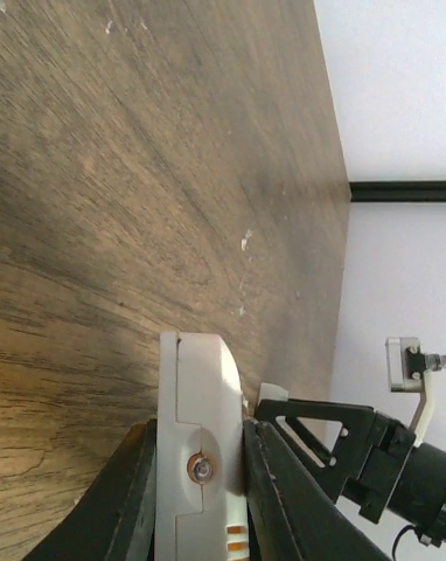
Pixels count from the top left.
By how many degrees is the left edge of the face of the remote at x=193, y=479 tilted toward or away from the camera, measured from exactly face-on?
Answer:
4° toward
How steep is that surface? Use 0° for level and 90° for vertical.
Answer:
65°
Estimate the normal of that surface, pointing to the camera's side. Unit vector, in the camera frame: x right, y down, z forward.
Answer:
(0.13, -0.39, -0.91)
